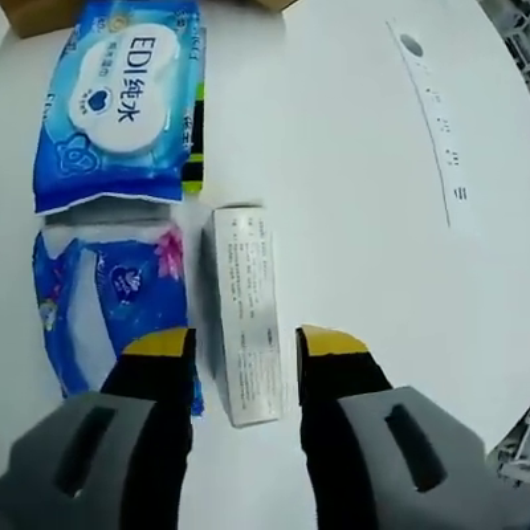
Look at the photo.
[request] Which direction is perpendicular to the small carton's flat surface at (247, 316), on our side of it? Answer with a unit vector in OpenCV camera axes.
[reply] x=0.29, y=-0.01, z=-0.96
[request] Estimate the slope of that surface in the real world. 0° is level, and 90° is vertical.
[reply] 2 degrees
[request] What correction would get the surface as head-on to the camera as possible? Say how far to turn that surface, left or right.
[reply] turn it 13 degrees left
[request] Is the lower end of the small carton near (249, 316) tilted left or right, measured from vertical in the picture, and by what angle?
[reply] 5 degrees right
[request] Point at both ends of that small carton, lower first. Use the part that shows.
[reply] (258, 425) and (240, 206)
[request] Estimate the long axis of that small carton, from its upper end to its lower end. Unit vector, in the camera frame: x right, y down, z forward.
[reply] x=0.09, y=1.00, z=0.02
